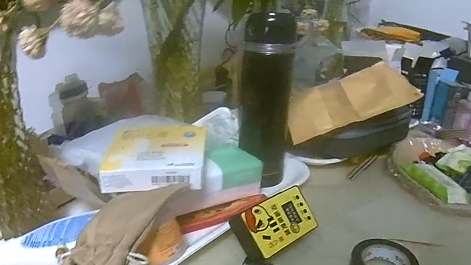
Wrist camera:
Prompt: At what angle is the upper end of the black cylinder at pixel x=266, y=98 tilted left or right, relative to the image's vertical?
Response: 0°

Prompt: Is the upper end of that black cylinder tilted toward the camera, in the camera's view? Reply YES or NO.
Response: YES

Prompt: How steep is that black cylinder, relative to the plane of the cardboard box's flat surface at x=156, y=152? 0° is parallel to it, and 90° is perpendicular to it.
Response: 78°

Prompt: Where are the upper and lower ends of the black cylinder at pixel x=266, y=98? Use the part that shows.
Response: x=267, y=12 and x=267, y=187

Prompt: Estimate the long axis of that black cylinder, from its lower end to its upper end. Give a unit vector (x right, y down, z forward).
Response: (-0.07, -0.94, -0.34)

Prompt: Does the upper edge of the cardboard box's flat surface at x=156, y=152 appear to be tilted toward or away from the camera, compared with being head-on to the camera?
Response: Away

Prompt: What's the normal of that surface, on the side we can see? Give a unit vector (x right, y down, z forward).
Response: (0.09, -0.89, -0.46)

